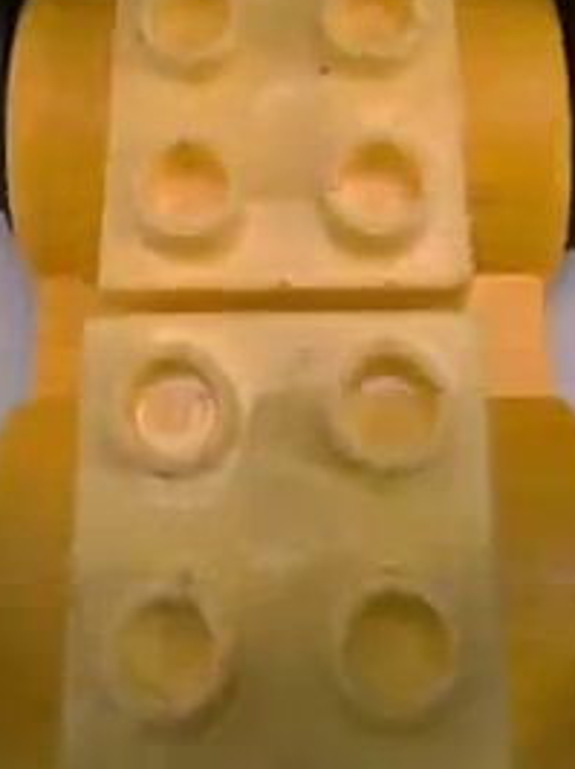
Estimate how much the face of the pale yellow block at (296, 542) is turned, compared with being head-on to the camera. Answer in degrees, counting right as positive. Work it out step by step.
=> Normal (right, down, forward): [0.00, -0.13, -0.99]
Result: 1
